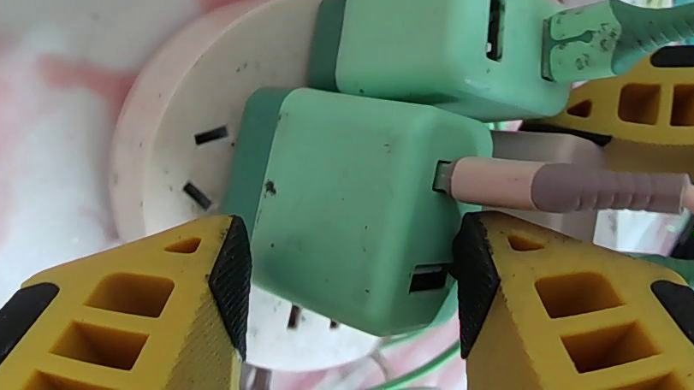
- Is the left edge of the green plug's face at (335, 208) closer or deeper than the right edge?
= deeper
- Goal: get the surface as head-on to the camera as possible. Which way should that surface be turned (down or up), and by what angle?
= turn it down by 3°
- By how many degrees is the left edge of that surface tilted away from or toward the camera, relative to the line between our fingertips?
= away by 41°
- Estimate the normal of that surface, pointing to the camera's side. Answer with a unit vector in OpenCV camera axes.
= x=-0.63, y=-0.06, z=-0.78
